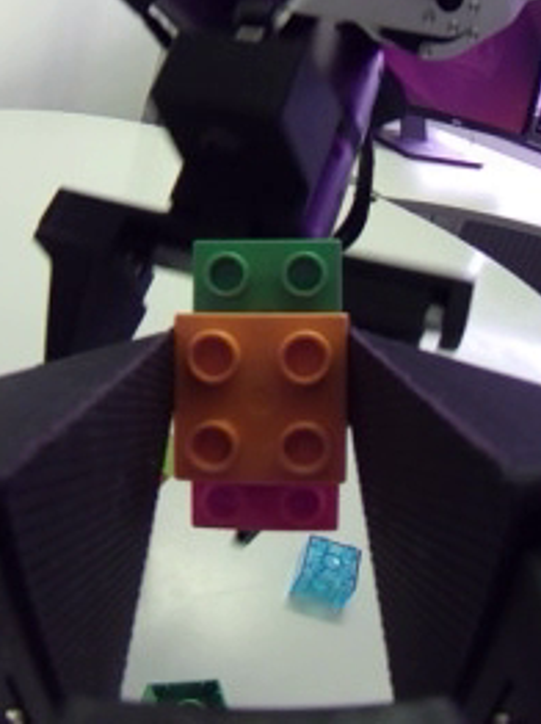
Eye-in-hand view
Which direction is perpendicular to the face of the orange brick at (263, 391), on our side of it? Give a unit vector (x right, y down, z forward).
x=-0.07, y=0.06, z=-1.00

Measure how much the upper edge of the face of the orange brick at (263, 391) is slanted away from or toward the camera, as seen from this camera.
toward the camera by 6°

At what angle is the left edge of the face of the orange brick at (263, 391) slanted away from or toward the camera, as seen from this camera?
away from the camera by 4°

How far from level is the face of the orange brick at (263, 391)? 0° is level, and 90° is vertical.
62°

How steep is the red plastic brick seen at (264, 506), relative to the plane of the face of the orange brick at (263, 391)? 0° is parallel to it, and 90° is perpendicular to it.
4°

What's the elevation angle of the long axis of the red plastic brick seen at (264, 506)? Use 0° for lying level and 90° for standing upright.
15°

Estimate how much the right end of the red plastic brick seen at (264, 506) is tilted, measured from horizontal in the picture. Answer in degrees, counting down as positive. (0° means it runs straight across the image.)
2

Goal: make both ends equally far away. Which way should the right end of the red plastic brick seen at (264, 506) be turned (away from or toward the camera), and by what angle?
0°

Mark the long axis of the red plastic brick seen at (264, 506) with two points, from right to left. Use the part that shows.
(338, 507) and (191, 502)

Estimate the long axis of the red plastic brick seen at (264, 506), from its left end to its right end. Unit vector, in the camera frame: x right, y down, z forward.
x=1.00, y=0.03, z=0.00

